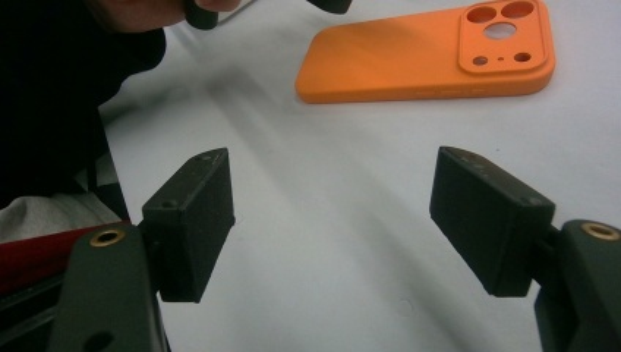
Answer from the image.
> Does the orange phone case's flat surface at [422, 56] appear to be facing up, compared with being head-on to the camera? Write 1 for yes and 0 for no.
1
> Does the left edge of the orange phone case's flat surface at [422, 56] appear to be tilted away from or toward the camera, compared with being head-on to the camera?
away from the camera
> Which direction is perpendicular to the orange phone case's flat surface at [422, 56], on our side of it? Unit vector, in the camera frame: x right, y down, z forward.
(-0.34, -0.54, -0.77)
